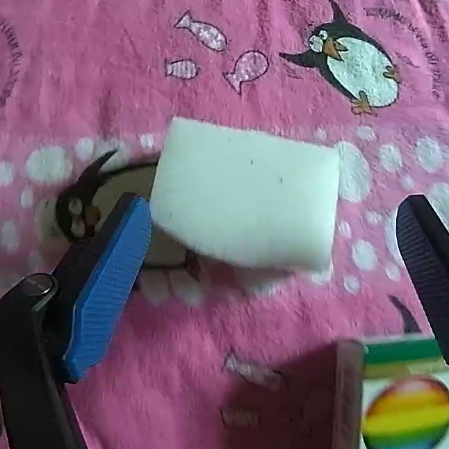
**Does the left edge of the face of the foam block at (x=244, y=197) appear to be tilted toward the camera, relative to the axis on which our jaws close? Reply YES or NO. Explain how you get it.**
Normal (right, down, forward): x=0.05, y=-0.10, z=-0.99
Line between the fingertips: x=1.00, y=0.02, z=-0.10
Result: YES

